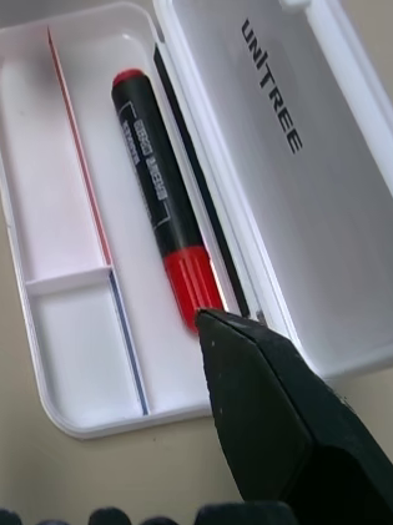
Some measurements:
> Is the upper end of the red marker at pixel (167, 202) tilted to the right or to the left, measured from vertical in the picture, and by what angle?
left by 18°
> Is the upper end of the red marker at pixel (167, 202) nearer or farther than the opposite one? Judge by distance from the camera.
farther
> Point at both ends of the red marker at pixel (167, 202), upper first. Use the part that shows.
(124, 71) and (208, 328)
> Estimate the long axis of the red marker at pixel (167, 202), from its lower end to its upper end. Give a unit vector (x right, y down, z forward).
x=-0.29, y=-0.91, z=0.31
